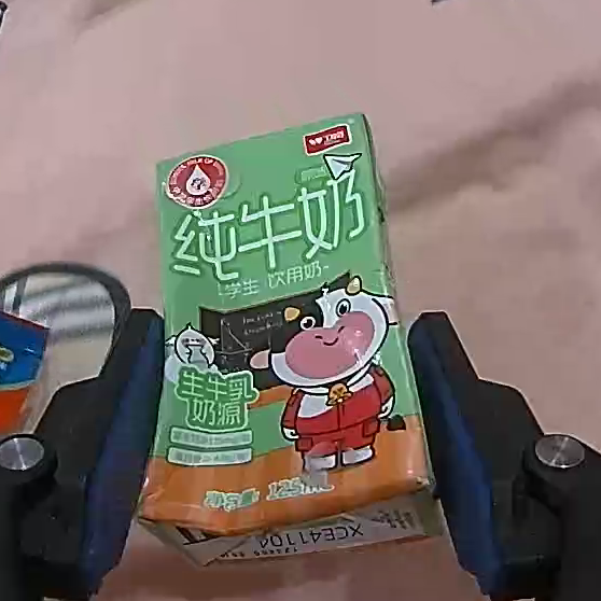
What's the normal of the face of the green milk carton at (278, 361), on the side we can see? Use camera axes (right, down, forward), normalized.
(-0.26, -0.45, -0.85)
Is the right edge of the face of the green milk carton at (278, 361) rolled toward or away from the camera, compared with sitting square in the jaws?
Toward
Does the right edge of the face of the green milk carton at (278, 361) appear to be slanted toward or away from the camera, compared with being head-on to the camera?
Toward
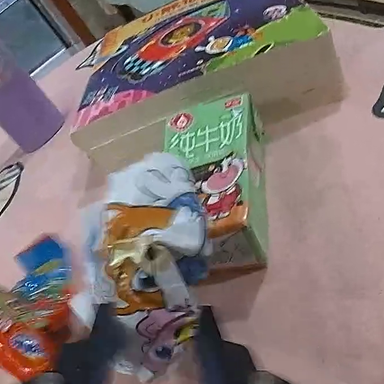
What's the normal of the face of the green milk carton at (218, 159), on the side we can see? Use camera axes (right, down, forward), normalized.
(-0.42, -0.60, -0.68)
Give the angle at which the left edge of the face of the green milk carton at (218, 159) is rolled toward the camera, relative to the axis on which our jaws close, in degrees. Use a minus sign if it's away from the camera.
-30
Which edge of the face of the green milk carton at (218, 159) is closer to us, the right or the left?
Right
